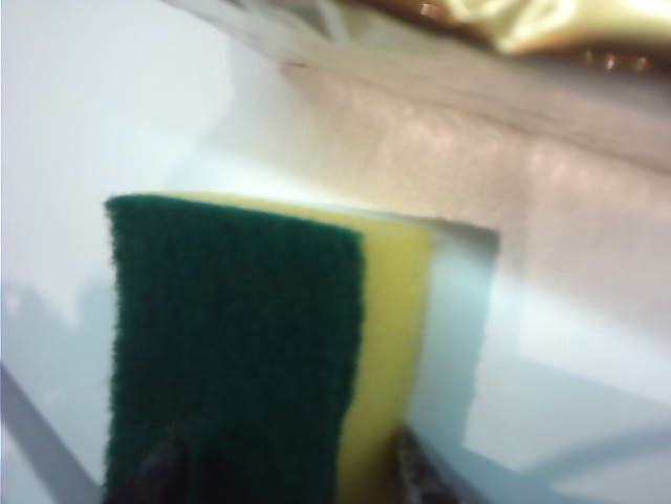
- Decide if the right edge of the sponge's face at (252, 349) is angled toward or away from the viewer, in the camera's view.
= toward
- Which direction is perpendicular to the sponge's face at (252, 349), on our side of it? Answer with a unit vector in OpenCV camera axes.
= [-0.49, 0.06, -0.87]
